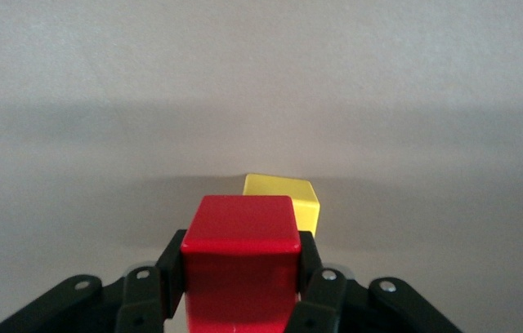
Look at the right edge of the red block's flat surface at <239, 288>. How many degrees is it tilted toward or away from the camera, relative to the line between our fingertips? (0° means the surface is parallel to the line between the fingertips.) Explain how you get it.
Normal (right, down, forward): (-0.01, 0.35, -0.94)
Line between the fingertips: (1.00, -0.02, -0.01)
Result: 0°
